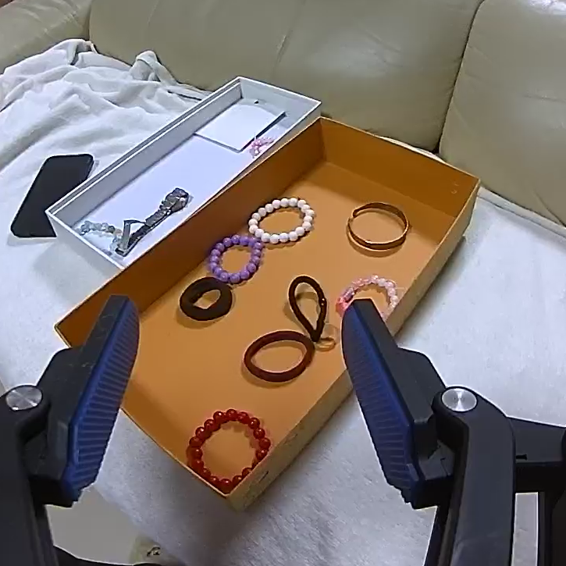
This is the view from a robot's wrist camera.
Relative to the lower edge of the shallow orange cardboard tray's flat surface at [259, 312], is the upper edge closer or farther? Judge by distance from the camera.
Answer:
Farther.
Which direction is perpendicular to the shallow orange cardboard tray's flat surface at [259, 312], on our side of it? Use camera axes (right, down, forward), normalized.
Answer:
[-0.05, -0.61, -0.79]
